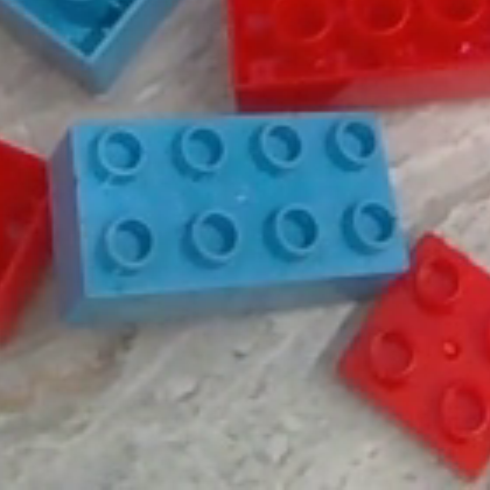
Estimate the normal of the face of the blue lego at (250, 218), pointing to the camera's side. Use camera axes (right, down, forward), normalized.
[0.33, -0.30, -0.89]
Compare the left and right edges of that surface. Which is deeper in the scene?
The right edge
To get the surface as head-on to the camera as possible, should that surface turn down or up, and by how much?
Turn it 20 degrees down
